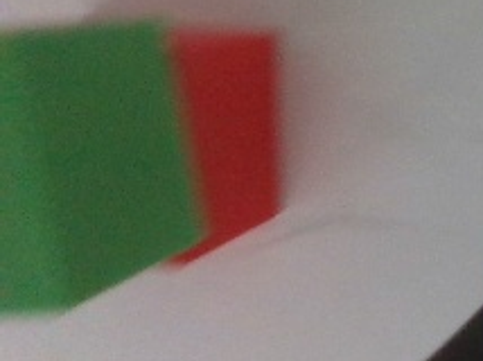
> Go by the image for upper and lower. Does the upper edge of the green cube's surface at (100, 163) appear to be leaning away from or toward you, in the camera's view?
Away from me
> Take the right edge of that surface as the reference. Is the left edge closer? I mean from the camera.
Yes
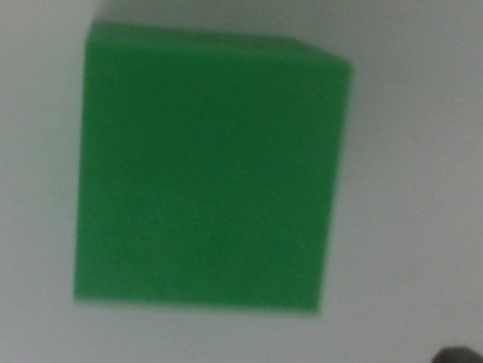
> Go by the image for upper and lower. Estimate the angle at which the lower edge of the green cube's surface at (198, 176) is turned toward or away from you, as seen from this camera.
Away from me by 11°
